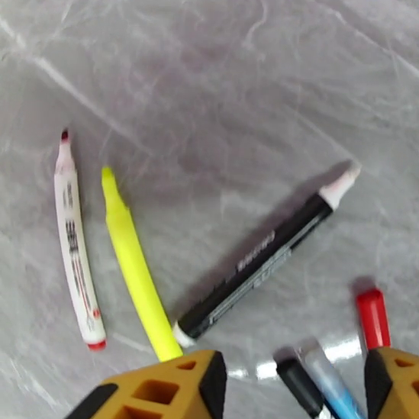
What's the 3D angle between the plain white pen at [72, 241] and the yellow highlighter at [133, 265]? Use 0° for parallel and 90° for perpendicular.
10°
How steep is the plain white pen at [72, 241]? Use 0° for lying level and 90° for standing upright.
2°
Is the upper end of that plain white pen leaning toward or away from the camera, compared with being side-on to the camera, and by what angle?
Toward by 4°
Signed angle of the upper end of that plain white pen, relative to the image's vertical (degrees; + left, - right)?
8
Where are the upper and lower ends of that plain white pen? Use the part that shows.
[65, 130] and [98, 350]
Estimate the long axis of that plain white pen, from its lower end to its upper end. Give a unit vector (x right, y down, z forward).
[-0.11, -0.99, -0.03]
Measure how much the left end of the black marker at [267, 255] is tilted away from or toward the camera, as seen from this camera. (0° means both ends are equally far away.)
Away by 3°
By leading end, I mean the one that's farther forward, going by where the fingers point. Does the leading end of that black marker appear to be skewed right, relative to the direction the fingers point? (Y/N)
Y
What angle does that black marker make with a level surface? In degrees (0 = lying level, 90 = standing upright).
3°
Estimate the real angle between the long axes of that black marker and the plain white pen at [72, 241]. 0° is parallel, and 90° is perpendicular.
53°
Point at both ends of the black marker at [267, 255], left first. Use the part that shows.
[176, 340] and [359, 167]
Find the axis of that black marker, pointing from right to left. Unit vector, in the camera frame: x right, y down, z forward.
[-0.73, 0.68, 0.08]
